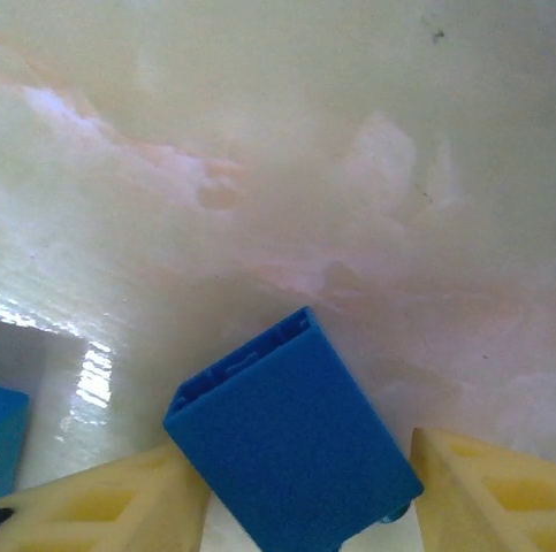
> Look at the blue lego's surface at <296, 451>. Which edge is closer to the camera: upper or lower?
The upper edge
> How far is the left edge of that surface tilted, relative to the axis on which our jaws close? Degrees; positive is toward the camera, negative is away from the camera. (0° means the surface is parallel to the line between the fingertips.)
6
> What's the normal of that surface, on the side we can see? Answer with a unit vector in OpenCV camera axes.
x=0.05, y=0.17, z=-0.98
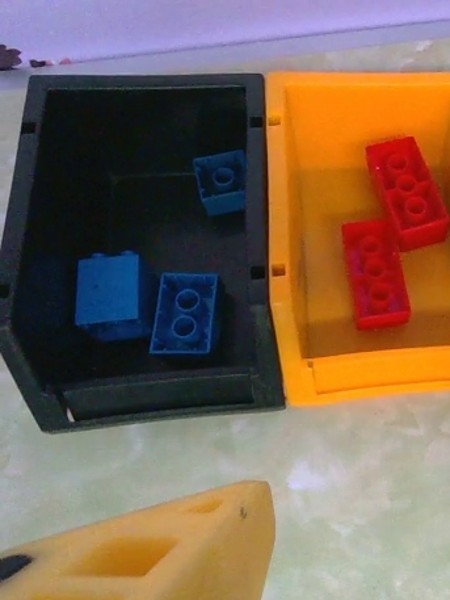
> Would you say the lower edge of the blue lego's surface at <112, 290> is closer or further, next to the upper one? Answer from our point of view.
Closer
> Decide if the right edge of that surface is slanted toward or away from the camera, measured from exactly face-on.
Toward the camera
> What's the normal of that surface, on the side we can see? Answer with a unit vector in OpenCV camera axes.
x=-0.20, y=-0.36, z=-0.91
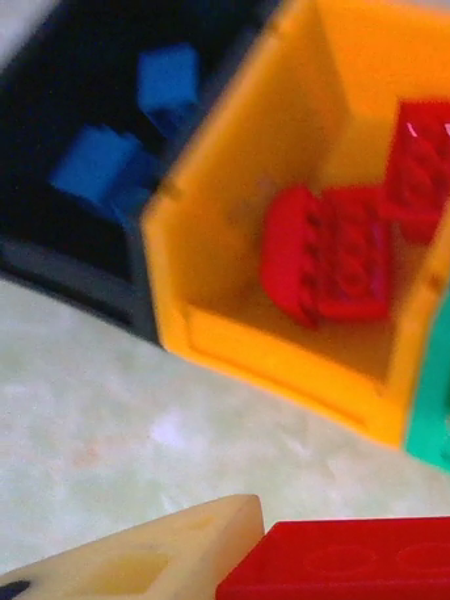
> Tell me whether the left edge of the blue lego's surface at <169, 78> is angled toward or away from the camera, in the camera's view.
Away from the camera
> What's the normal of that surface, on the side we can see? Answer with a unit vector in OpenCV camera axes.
x=-0.41, y=-0.36, z=-0.84
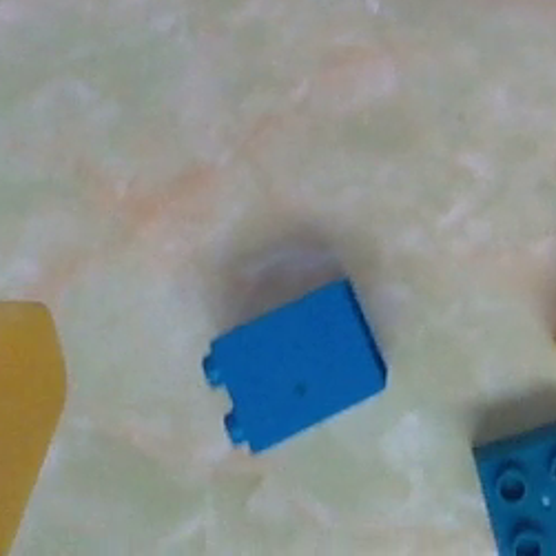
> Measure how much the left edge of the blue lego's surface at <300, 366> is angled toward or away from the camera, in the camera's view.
8° away from the camera
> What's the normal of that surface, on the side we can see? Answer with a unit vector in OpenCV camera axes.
x=-0.17, y=0.02, z=-0.99
